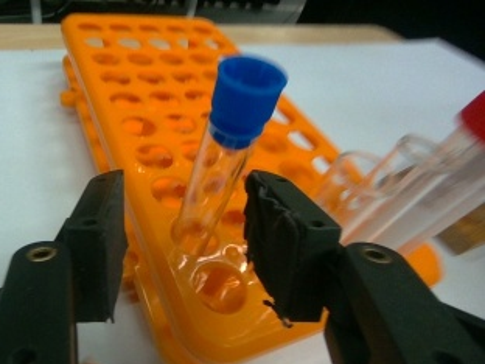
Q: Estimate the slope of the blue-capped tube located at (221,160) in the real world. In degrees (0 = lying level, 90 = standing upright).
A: 85 degrees
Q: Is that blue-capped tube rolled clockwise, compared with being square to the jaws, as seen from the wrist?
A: yes
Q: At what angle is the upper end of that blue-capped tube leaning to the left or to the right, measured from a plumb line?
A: 1 degree to the left
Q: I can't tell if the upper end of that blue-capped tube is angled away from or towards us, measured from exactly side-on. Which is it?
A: towards us
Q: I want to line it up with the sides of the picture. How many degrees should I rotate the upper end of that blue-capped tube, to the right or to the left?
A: turn it 22 degrees to the left
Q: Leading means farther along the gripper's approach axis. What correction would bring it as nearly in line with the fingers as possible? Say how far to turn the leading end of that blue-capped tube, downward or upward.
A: turn it 56 degrees upward
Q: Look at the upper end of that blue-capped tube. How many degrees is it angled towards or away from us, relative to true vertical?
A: 5 degrees towards us
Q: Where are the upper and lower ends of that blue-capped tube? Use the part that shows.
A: (261,59) and (184,253)
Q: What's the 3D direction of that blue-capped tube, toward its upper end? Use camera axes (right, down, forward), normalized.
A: x=0.31, y=-0.63, z=-0.71
